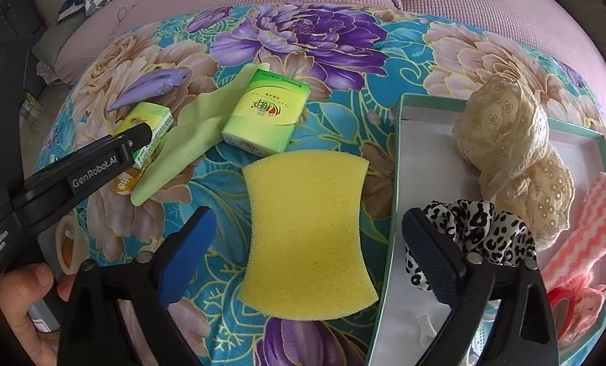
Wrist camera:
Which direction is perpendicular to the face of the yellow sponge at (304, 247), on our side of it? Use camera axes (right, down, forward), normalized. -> (-0.13, -0.27, -0.95)
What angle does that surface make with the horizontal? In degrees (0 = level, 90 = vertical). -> 1°.
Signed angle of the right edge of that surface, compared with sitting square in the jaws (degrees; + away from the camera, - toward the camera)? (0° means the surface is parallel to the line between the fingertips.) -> -7
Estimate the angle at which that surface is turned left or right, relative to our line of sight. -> Left by 7°.
